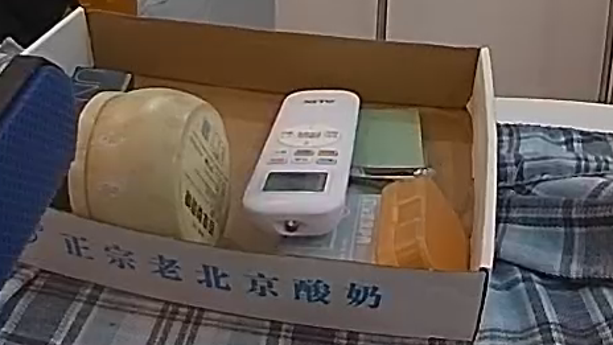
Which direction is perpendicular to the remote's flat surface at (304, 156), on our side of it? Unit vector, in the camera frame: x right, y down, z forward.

[-0.02, -0.91, -0.42]

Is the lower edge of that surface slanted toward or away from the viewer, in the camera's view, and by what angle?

toward by 66 degrees

